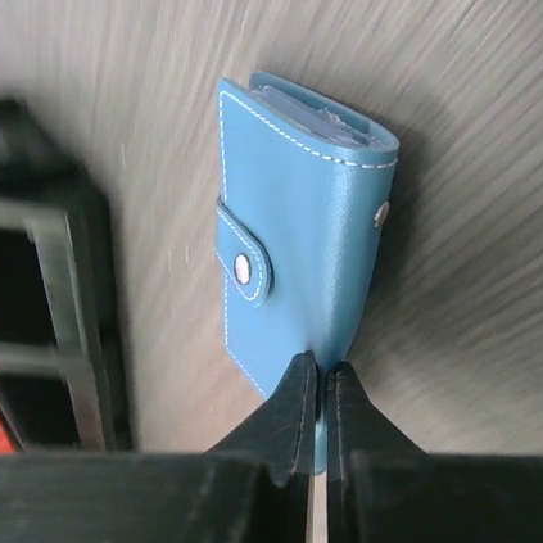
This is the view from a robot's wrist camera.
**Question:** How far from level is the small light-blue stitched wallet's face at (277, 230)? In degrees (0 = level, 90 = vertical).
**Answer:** 8°

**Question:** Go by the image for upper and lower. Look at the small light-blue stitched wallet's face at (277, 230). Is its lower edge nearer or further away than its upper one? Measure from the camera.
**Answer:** Further away

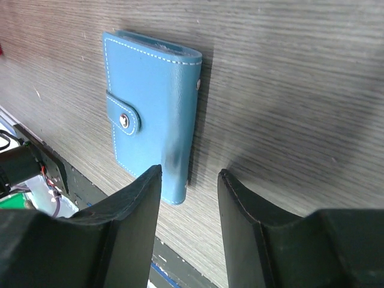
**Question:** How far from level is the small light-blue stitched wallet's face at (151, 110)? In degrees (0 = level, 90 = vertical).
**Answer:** 4°

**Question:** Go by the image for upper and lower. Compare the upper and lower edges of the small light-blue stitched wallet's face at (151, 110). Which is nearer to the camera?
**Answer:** Upper

